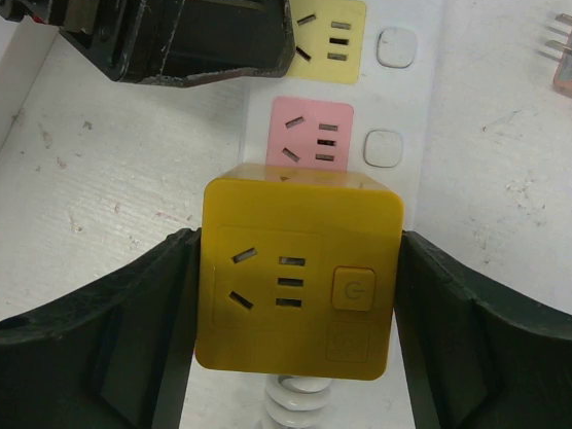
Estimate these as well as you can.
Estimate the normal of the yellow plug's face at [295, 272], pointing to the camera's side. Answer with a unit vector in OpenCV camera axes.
[-0.03, 0.18, -0.98]
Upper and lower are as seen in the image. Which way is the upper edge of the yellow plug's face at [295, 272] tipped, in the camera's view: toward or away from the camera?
Toward
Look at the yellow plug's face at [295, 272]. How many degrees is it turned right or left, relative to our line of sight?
0 degrees
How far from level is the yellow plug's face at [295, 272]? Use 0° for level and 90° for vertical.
2 degrees
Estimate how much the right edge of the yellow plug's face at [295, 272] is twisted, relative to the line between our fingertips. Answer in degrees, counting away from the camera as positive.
0
